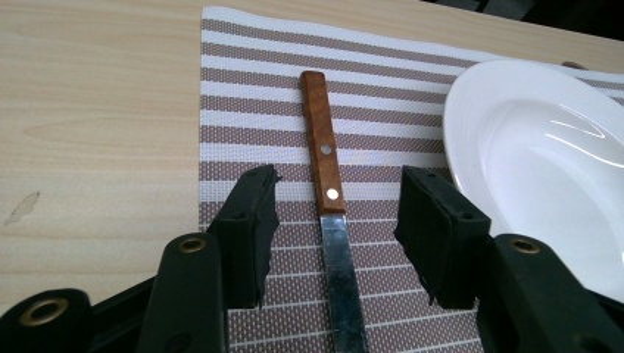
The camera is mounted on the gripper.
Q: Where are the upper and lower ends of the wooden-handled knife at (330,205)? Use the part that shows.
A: (311,70) and (351,352)
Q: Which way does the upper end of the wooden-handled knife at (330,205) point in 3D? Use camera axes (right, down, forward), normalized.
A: [-0.10, -0.88, 0.46]
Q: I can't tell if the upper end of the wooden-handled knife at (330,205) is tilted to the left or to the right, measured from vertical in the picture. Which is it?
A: To the left
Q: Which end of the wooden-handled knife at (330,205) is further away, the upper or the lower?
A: The upper end
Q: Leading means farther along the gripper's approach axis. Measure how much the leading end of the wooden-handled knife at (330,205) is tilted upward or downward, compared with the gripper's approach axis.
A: 45 degrees upward
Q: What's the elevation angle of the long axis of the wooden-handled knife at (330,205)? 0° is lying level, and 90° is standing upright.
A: 2 degrees
